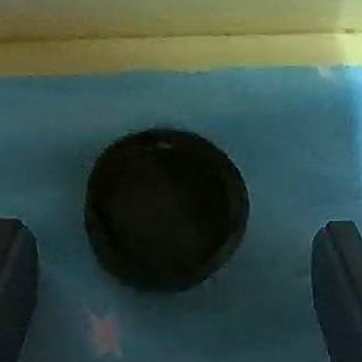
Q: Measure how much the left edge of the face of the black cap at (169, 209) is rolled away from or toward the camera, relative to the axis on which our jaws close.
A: 5 degrees toward.
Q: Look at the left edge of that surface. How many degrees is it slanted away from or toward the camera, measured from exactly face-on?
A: 5 degrees toward.
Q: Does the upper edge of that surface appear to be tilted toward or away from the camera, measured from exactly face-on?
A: Away.
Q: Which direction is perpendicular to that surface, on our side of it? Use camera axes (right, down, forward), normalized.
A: x=0.09, y=-0.32, z=-0.94
